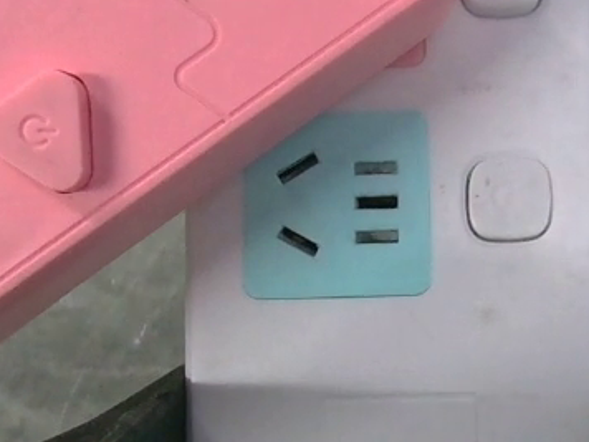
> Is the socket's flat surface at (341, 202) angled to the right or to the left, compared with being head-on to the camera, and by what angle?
Left by 6°.
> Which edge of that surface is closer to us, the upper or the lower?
Lower.
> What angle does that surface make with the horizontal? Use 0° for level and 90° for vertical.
22°.
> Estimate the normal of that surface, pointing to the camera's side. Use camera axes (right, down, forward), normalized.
(-0.17, -0.18, -0.97)
